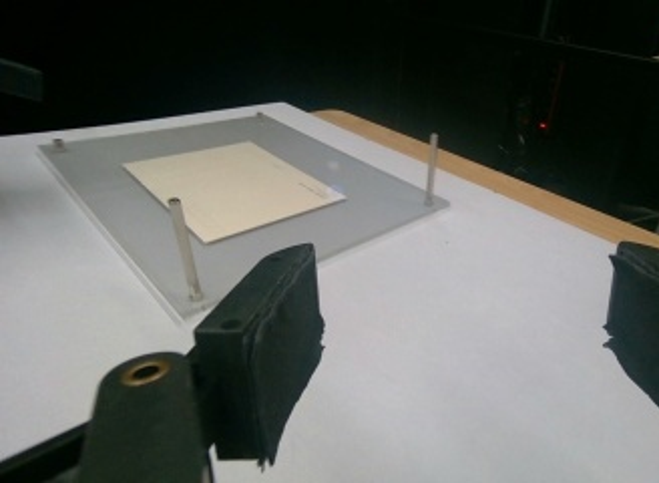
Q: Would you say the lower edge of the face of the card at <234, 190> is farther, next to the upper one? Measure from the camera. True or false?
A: False
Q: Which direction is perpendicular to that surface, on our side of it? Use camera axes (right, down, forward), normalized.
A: (0.00, -0.85, -0.53)
